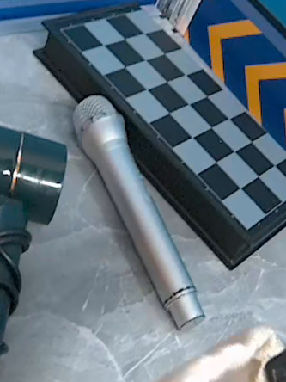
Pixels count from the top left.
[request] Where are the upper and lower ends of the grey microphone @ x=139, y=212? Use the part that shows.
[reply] x=85, y=98 and x=192, y=324
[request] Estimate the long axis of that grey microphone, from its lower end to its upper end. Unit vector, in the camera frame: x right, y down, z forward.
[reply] x=-0.42, y=-0.80, z=0.43
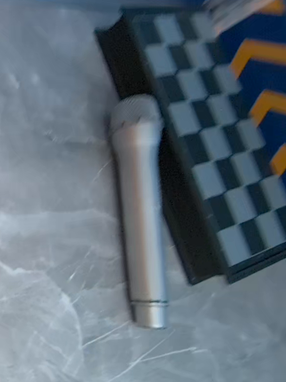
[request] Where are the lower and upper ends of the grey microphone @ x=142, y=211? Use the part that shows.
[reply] x=151, y=328 and x=132, y=96
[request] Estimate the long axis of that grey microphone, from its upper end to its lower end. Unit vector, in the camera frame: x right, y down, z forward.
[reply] x=0.09, y=0.97, z=-0.21
